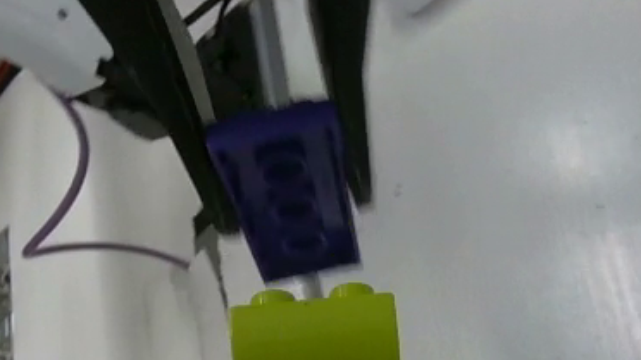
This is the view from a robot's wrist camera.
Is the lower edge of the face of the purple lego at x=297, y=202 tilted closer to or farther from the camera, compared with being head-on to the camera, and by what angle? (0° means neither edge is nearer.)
farther from the camera by 45°

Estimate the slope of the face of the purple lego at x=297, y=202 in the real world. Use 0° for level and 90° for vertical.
77°

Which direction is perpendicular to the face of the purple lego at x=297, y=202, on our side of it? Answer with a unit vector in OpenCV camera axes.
(0.14, 0.68, -0.71)

